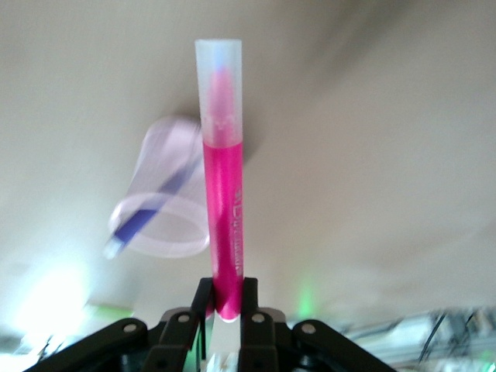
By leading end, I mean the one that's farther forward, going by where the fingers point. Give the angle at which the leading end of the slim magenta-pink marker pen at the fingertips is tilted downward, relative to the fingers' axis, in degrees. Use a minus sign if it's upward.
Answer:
70
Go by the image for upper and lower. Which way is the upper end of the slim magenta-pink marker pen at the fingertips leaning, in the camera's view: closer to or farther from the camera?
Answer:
Closer
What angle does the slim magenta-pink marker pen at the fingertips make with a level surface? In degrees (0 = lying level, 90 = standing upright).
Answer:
25 degrees
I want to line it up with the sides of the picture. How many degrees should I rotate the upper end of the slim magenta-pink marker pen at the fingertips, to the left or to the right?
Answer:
Turn it right by 1 degree
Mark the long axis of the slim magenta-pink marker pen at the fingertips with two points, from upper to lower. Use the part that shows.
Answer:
(221, 39) and (228, 321)
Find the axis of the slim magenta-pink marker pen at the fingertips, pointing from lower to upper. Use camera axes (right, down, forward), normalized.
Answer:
(0.01, -0.90, -0.44)
